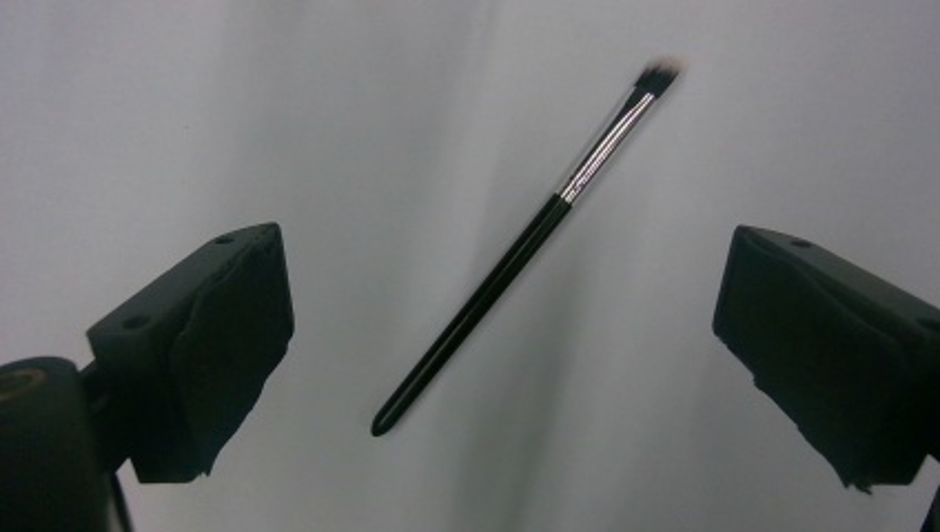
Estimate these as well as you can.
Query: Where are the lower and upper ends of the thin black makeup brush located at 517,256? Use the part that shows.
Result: 373,435 and 671,64
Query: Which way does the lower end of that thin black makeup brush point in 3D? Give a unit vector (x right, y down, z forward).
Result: [-0.61, 0.78, 0.15]
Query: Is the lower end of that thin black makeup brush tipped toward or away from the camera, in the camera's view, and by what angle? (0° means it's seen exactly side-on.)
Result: 5° away.
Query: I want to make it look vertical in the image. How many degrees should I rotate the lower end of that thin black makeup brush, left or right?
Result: Turn it 39° right.
